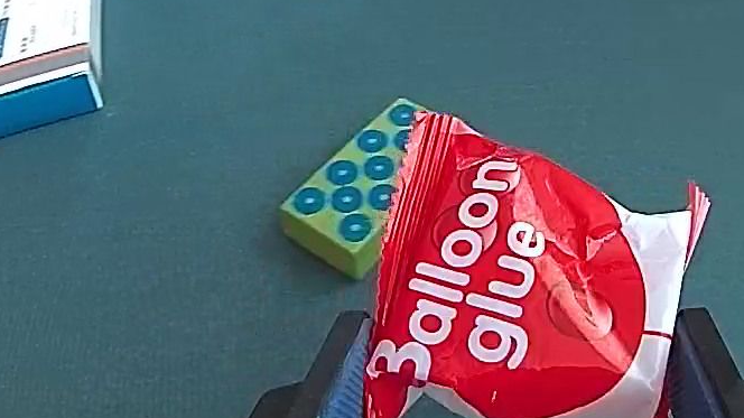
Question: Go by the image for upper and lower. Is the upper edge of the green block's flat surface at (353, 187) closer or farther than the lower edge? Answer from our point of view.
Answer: Farther.

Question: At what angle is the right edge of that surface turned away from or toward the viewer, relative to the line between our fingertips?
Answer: Away from the viewer by 7°.

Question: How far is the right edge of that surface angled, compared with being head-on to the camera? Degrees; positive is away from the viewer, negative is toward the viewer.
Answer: -4

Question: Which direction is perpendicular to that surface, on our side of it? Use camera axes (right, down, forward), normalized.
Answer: (-0.04, -0.62, -0.78)

